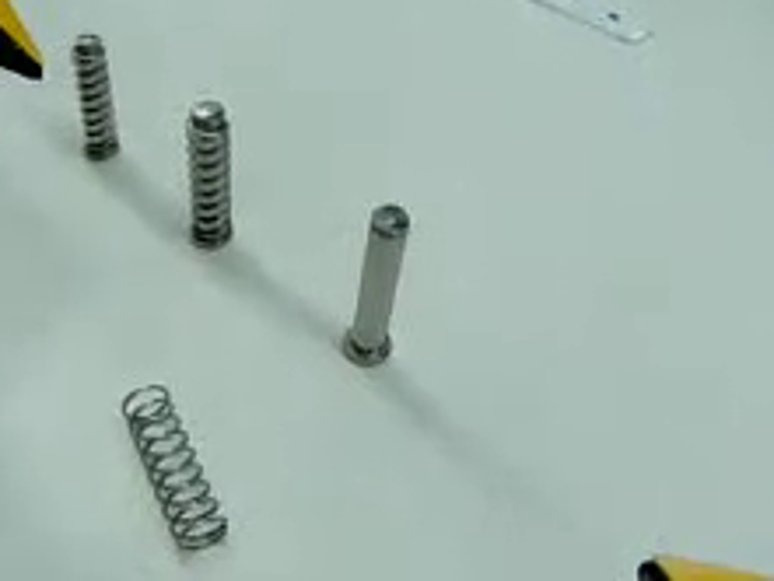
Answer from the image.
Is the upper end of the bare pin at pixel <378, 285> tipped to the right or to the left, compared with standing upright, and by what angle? 0°
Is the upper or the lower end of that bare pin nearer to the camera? the upper end
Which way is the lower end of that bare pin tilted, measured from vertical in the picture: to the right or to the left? to the left
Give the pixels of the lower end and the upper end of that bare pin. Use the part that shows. <363, 365> and <393, 203>
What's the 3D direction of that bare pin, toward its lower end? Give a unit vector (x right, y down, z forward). [-0.14, 0.71, 0.69]
